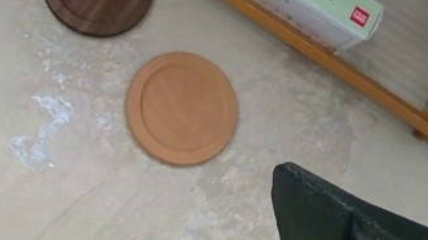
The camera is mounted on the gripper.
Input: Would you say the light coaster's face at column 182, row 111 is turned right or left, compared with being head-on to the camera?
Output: Right.
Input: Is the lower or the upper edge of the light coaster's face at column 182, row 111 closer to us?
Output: The lower edge.
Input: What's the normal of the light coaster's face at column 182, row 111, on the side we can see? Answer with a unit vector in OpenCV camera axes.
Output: [0.32, -0.19, -0.93]
